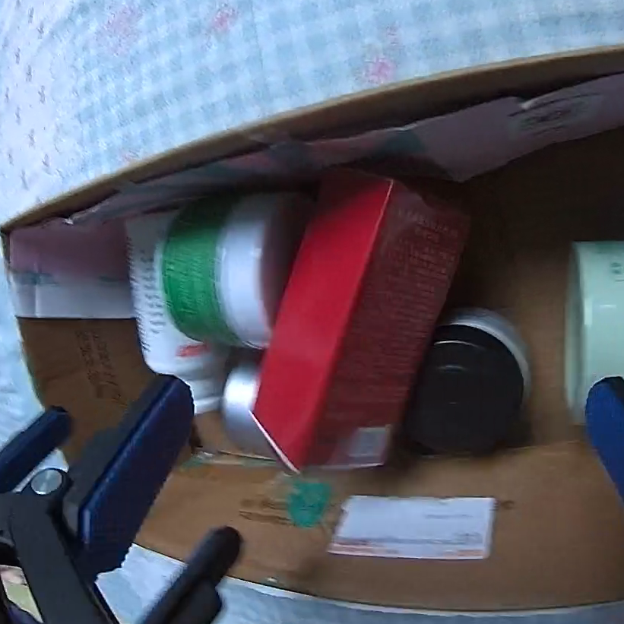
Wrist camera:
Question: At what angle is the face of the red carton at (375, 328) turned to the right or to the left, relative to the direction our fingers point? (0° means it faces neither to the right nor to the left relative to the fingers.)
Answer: 37° to the right

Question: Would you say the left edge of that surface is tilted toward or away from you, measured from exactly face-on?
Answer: Toward me

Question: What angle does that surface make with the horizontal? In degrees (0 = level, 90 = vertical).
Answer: 55°

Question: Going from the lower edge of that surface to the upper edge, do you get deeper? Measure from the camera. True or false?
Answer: False

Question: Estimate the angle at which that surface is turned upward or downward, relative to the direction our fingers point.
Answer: 1° downward

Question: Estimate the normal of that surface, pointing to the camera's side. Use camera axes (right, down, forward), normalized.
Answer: (0.47, 0.33, -0.82)

